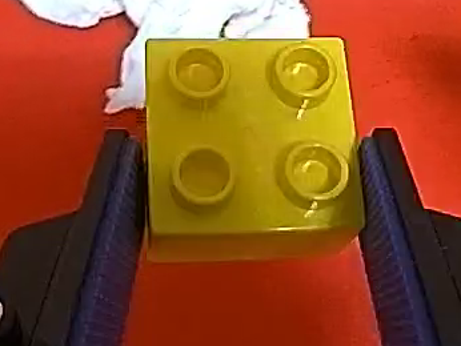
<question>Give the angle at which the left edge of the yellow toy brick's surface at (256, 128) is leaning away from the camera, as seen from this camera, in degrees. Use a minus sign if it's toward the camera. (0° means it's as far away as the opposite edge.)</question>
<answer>-7</answer>
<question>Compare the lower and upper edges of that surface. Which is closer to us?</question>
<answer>lower</answer>
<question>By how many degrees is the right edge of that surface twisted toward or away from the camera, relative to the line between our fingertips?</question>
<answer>5 degrees away</answer>
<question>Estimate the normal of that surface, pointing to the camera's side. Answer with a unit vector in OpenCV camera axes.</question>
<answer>x=0.09, y=-0.28, z=-0.96</answer>
